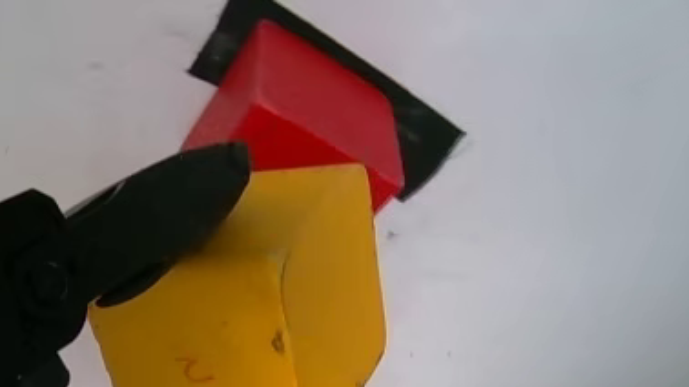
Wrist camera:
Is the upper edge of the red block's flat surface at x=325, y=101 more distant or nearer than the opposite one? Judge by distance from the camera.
More distant

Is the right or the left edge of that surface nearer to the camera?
Left

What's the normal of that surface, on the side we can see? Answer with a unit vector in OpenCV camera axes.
[0.61, -0.67, -0.42]

